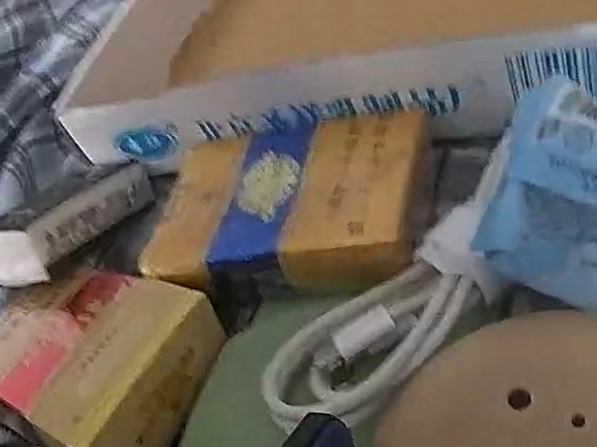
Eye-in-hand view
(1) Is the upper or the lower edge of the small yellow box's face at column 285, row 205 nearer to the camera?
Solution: Lower.
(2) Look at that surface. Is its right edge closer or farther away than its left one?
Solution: Closer.
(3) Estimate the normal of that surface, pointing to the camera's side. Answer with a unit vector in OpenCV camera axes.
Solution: x=-0.44, y=-0.62, z=-0.65
